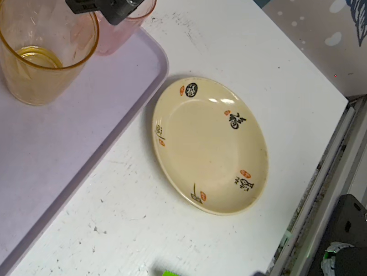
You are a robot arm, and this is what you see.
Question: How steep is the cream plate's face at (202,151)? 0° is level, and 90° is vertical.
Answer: 1°

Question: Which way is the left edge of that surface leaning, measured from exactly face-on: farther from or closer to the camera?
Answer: Closer to the camera

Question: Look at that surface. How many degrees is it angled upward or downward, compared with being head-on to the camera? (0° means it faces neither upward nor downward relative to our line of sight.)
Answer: 20° upward

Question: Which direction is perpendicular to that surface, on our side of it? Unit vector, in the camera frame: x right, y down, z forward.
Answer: (0.53, -0.31, -0.79)

